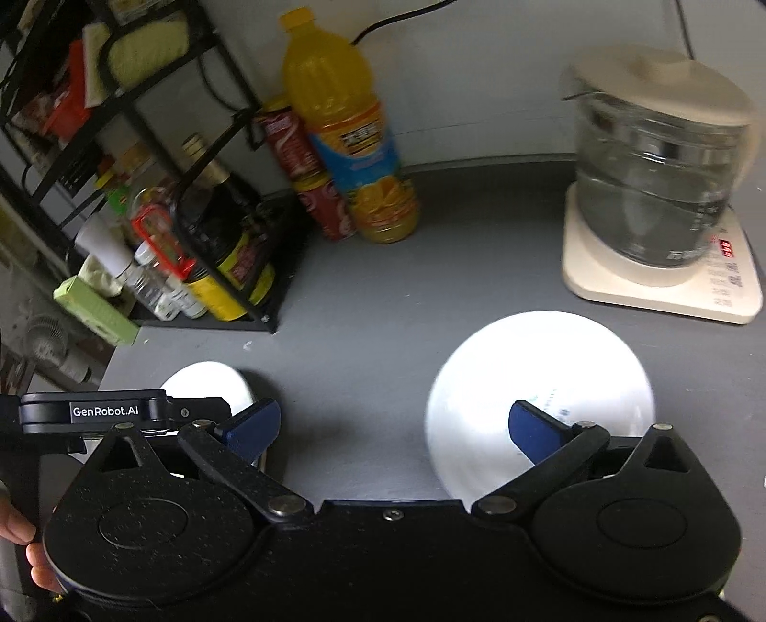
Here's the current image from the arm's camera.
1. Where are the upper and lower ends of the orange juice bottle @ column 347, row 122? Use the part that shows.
column 294, row 9 and column 398, row 240
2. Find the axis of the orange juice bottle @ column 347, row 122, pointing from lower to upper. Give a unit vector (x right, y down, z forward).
[-0.34, -0.62, -0.71]
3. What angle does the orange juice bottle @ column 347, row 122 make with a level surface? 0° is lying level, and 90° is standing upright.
85 degrees
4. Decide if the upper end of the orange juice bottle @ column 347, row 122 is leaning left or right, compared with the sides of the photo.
left
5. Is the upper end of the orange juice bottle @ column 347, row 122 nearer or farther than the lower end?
nearer
